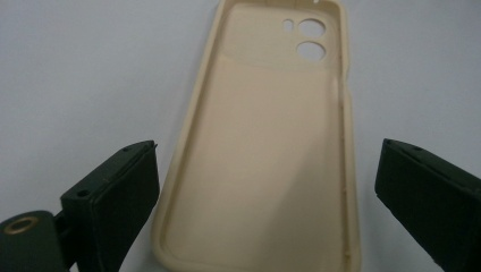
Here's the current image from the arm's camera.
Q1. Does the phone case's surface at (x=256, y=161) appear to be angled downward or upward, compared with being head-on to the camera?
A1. Up

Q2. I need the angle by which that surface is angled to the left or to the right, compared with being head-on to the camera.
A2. 6° right

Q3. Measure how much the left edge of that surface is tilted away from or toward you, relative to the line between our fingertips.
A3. 2° toward

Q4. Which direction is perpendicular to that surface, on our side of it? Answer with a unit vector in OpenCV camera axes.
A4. (0.03, -0.45, -0.89)

